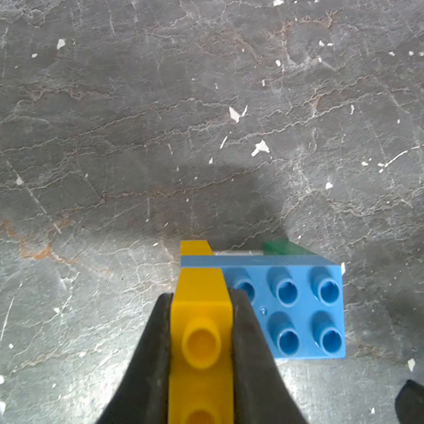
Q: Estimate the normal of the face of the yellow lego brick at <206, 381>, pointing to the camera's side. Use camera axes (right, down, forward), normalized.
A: [0.12, -0.02, -0.99]
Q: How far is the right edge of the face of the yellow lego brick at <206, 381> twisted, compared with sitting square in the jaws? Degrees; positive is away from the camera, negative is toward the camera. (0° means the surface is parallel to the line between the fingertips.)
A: 5
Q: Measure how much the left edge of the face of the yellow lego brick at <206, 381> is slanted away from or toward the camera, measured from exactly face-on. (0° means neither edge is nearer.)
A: Toward the camera by 6°.
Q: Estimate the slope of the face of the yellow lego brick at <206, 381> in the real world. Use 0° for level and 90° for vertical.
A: 6°.
